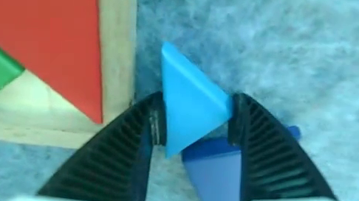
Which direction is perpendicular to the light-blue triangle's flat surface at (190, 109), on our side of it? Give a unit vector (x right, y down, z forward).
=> x=-0.15, y=0.57, z=-0.81
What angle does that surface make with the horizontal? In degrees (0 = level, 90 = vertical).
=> 7°.
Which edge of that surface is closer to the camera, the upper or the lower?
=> Upper.
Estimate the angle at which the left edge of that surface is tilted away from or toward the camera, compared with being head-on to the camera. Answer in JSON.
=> {"direction": "away", "degrees": 9}
